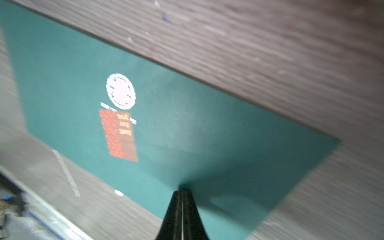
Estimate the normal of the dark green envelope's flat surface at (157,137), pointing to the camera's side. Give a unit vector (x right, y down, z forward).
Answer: (-0.28, 0.35, -0.89)
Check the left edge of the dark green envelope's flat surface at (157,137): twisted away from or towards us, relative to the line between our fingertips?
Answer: away
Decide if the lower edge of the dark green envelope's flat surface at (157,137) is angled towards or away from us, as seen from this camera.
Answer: away
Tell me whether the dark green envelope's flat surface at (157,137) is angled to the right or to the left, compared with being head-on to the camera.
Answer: left
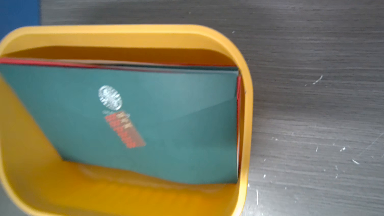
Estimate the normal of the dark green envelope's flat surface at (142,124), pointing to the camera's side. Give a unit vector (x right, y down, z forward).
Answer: (-0.38, 0.42, -0.82)
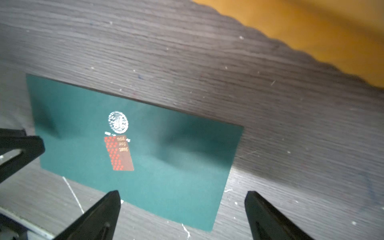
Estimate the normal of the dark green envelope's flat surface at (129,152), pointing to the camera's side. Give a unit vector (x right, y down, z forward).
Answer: (-0.18, 0.27, -0.95)
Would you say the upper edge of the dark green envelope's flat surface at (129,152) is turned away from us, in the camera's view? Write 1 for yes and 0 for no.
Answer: 0
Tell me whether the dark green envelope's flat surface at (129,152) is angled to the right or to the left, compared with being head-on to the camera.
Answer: left
